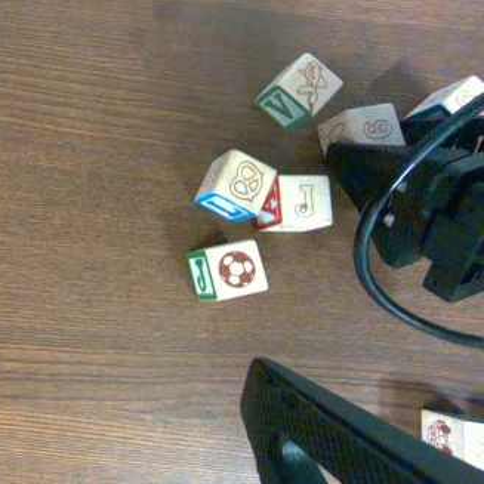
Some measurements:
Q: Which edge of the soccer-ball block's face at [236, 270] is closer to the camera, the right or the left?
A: Left.
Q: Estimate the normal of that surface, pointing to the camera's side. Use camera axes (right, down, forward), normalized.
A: [0.43, -0.11, -0.90]
